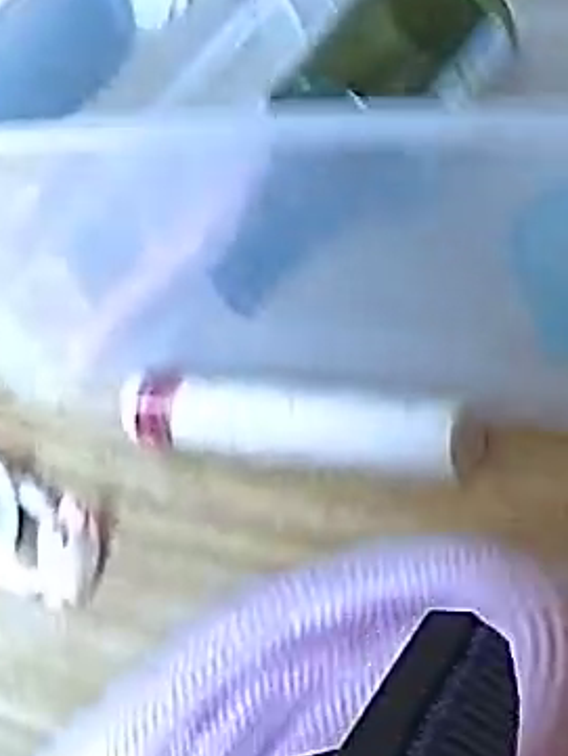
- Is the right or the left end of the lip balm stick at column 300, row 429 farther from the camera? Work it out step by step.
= Ends: right column 482, row 445; left column 119, row 410
Axis, left to right (right, down, forward): x=0.80, y=0.05, z=-0.60
Result: the left end
